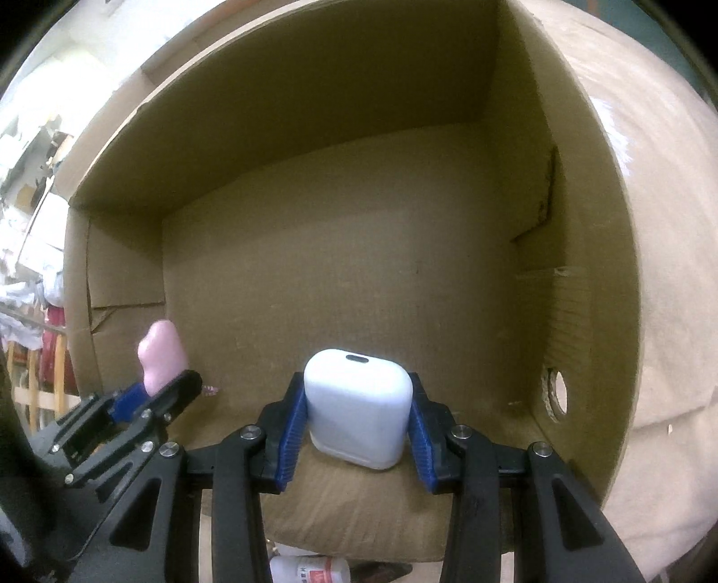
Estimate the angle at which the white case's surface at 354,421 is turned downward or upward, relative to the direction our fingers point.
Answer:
down by 4 degrees
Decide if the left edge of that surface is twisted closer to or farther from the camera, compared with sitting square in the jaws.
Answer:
farther
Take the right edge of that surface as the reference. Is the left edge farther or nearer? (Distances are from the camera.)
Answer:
farther
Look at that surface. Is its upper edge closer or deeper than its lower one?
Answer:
closer
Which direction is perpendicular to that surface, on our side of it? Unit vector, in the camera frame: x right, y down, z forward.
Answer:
[-0.34, 0.24, -0.91]
